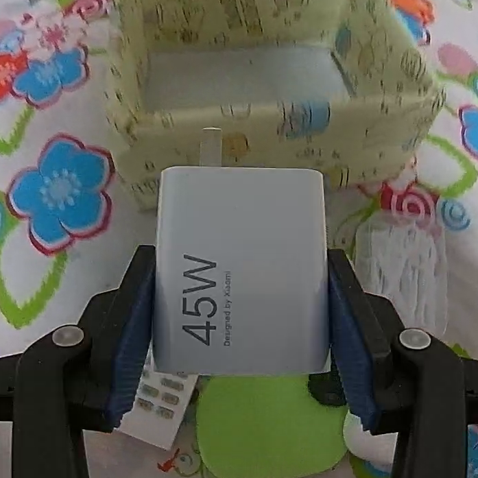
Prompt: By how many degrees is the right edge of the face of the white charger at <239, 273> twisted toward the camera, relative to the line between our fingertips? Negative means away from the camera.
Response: 0

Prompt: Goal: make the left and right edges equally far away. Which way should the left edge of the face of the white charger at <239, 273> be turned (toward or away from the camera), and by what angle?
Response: turn it away from the camera by 1°

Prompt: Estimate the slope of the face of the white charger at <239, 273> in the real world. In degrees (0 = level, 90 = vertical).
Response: 11°

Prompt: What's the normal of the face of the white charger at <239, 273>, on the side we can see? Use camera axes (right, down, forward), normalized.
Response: [0.02, -0.19, -0.98]

